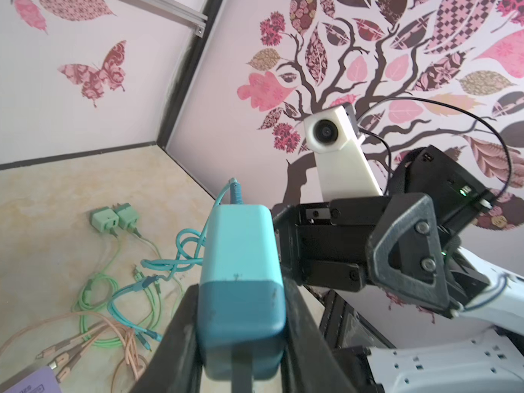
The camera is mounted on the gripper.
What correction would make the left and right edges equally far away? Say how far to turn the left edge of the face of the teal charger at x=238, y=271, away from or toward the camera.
turn it away from the camera by 2 degrees
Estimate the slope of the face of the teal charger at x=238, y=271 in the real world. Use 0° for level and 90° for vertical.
26 degrees
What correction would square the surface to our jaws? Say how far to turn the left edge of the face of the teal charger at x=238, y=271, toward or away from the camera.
turn it away from the camera by 1 degree
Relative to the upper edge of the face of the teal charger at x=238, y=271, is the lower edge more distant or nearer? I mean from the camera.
nearer
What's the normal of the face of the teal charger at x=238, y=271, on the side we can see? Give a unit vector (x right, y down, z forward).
[0.09, -0.73, -0.68]
